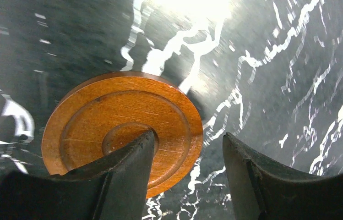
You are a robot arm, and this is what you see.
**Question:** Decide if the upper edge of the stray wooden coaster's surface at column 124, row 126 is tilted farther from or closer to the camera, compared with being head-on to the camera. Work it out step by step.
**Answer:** Normal (right, down, forward): x=0.22, y=0.43, z=-0.88
Result: closer to the camera

